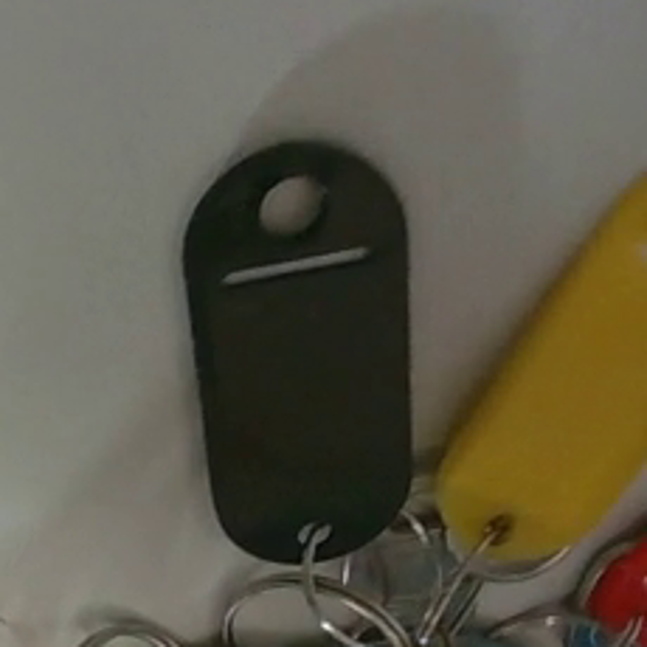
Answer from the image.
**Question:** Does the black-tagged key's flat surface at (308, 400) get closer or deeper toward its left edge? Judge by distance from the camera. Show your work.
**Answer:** Normal (right, down, forward): [0.30, 0.43, -0.85]
Result: Closer

